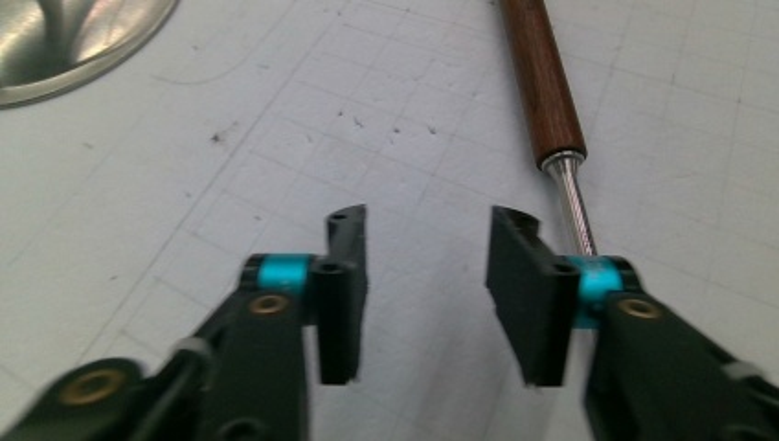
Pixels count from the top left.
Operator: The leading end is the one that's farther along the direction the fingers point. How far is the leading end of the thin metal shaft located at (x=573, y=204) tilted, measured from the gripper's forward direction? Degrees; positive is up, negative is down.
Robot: 59
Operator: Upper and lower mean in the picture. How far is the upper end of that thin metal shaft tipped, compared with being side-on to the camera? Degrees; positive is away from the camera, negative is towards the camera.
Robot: 11
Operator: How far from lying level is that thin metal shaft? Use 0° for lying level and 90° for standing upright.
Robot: 11 degrees
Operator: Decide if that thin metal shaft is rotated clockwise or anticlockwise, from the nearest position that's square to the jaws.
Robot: anticlockwise
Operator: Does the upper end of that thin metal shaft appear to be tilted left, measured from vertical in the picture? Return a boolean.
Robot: true
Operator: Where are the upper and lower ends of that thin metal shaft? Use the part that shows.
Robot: (x=559, y=153) and (x=587, y=256)
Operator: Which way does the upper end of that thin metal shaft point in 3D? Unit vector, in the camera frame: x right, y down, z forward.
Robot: (-0.15, -0.96, 0.24)
